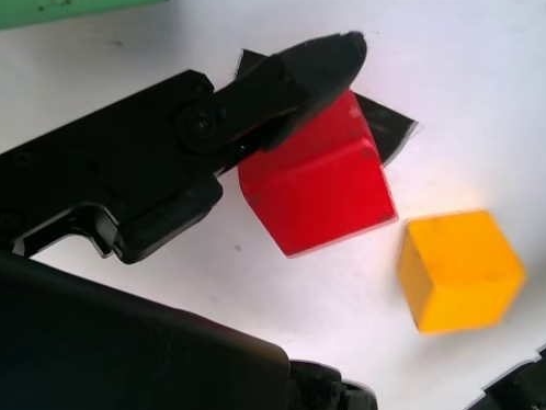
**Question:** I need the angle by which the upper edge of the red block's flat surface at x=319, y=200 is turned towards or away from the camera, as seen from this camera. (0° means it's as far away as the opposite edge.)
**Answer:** Towards the camera by 45 deg

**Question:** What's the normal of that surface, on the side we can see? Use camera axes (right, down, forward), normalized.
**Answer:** x=0.10, y=0.70, z=-0.71

